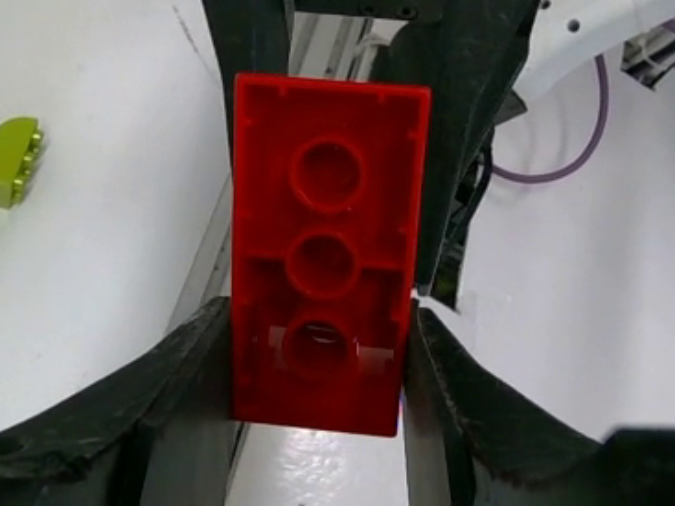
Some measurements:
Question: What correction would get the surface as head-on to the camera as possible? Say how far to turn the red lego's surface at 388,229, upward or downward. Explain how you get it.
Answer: Normal (right, down, forward): x=-0.08, y=0.33, z=-0.94
Result: Turn it upward by 18 degrees.

